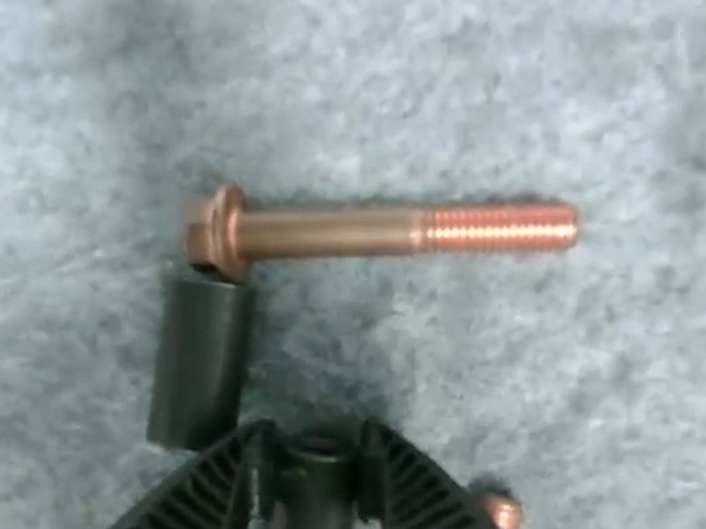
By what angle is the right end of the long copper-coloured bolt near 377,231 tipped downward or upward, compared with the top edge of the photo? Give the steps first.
Ends: right 579,223; left 184,238
Result: up by 2 degrees

